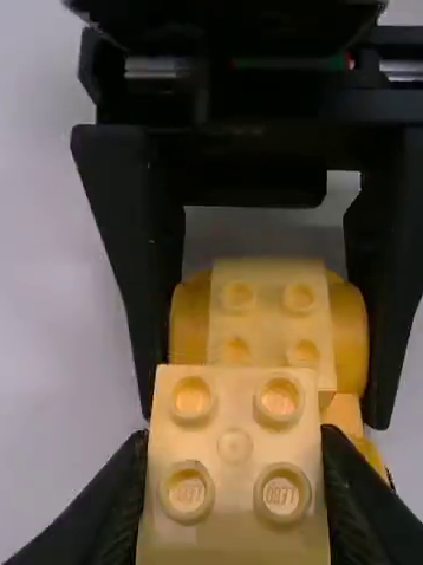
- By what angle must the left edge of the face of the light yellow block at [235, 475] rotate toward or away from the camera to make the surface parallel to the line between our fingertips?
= turn it toward the camera by 1 degree
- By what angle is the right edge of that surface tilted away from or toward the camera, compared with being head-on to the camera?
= toward by 1 degree
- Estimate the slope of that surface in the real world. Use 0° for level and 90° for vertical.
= 3 degrees
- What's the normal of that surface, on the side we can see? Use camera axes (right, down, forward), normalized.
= [-0.06, -0.49, -0.87]
